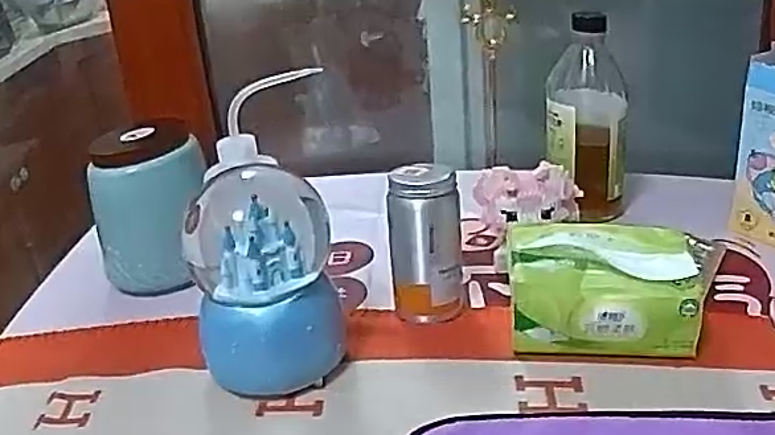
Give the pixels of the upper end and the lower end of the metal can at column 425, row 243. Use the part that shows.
column 420, row 164 and column 431, row 322
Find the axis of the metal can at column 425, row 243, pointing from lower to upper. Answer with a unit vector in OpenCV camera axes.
[-0.09, -0.95, -0.30]
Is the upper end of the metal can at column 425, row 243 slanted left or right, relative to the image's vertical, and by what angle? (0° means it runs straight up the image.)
4° left.
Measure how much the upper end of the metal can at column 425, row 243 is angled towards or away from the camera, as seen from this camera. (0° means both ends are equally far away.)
19° towards.
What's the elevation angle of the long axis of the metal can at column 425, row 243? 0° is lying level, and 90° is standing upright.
82°.
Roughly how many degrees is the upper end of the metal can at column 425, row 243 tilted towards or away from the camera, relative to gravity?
8° away.
